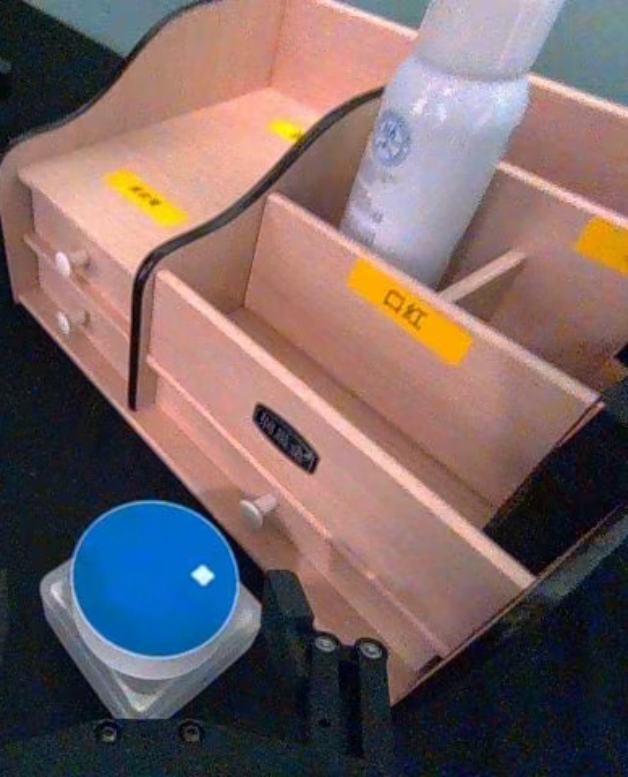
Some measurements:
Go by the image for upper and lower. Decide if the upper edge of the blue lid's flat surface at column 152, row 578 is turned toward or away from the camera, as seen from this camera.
Away.
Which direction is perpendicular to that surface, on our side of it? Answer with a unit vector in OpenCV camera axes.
(0.21, -0.67, -0.71)
